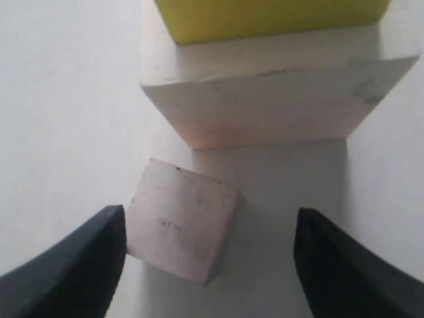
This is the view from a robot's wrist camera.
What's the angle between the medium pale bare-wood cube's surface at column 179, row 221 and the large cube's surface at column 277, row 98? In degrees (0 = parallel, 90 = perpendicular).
90°.
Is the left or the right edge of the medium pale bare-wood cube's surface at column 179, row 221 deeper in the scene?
Left.
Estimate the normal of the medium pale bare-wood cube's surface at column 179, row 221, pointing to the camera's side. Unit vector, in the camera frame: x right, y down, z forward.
[-0.13, -0.22, -0.97]
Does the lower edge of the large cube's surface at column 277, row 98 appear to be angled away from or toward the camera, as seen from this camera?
Away.
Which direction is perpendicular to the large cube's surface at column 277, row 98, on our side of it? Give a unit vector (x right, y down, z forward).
[0.04, 0.97, -0.23]
